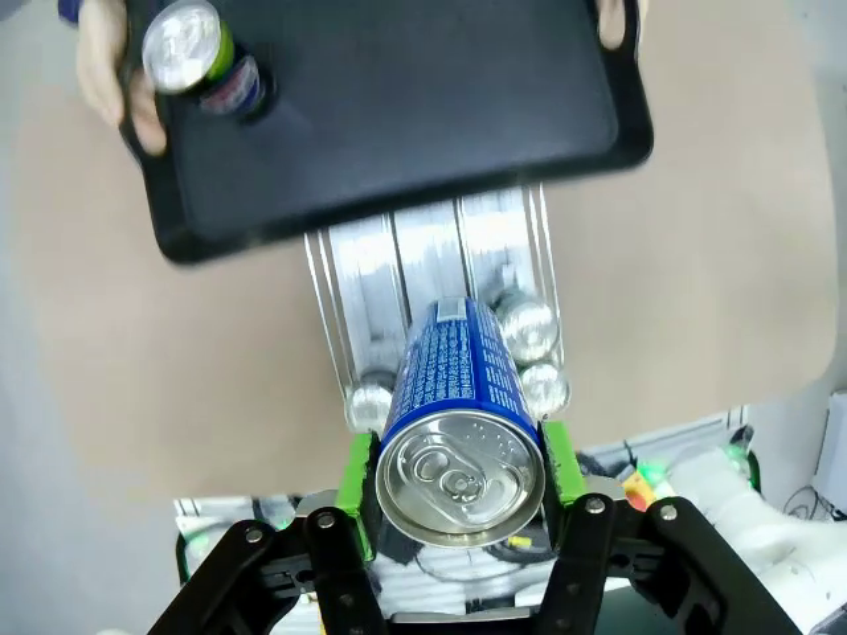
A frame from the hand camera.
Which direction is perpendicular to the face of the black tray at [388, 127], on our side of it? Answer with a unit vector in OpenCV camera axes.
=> [-0.03, 0.25, -0.97]
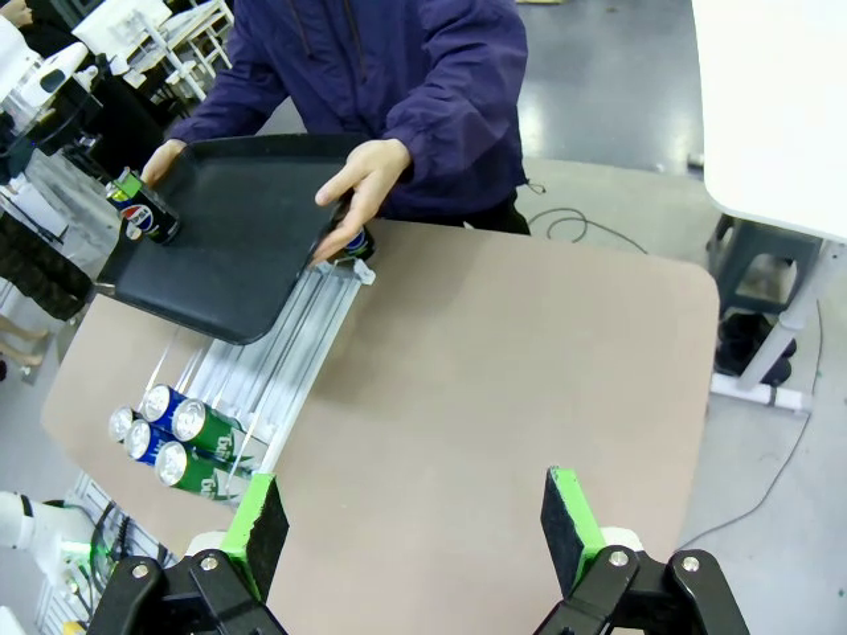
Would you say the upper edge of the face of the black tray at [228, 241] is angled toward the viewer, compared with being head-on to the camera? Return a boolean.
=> false
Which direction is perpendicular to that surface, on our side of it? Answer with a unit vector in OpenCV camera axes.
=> [-0.32, -0.46, -0.83]
